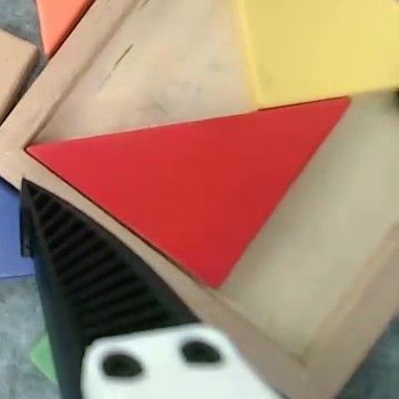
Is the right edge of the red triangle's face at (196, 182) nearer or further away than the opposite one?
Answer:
further away
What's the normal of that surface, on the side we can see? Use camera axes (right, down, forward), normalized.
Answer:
x=0.18, y=0.01, z=-0.98
